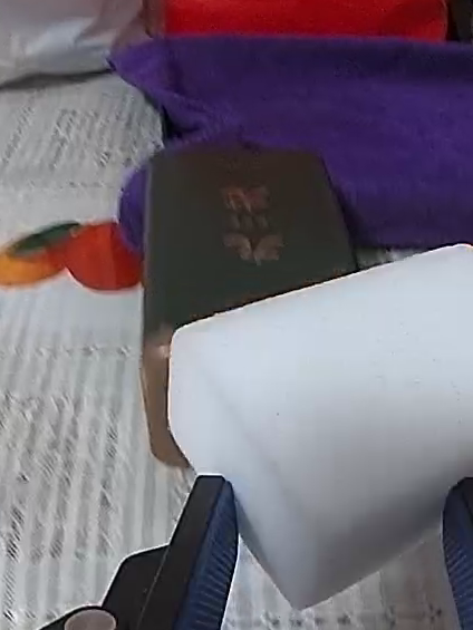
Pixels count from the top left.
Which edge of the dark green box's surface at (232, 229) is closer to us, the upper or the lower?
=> the lower edge
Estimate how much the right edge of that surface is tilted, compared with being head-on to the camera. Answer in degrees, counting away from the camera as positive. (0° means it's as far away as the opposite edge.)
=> 2
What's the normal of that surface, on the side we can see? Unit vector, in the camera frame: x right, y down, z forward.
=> (0.02, -0.72, -0.70)
